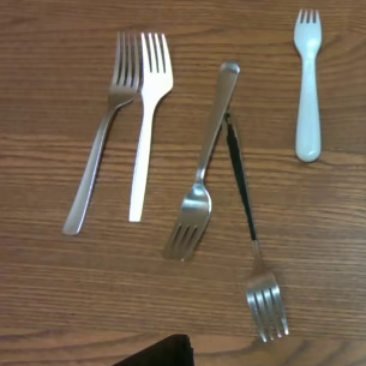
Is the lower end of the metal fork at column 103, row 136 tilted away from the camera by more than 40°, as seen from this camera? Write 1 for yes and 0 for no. 0
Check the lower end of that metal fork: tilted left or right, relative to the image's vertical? left
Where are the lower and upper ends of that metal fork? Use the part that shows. column 67, row 234 and column 139, row 39
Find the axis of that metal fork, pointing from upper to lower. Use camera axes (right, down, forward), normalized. x=-0.27, y=0.94, z=-0.21
